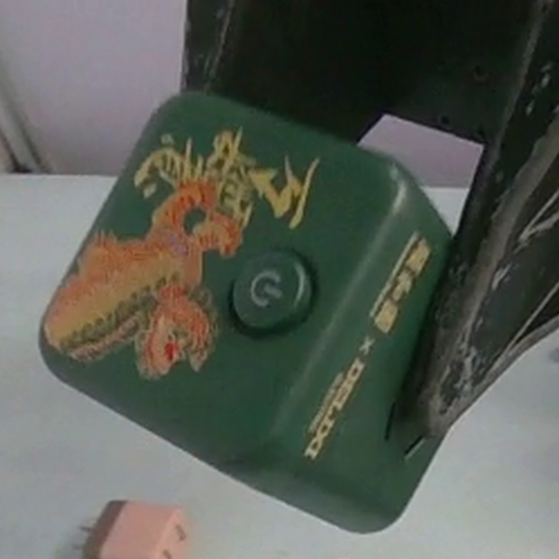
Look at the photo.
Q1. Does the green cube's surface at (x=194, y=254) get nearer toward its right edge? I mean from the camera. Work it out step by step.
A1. Normal (right, down, forward): [-0.44, -0.41, -0.80]
Result: yes

